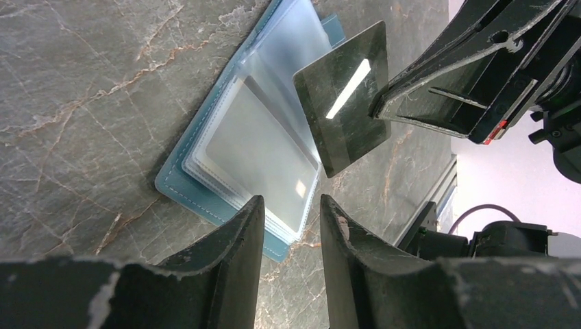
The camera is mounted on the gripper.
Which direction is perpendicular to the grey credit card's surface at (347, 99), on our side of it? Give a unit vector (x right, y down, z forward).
(0.52, 0.57, -0.63)
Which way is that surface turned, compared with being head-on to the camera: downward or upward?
down
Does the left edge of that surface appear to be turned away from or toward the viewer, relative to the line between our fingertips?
toward
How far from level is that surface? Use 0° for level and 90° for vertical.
33°
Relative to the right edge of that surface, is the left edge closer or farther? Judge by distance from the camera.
closer
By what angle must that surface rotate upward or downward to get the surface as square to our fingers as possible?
turn it down by 8°
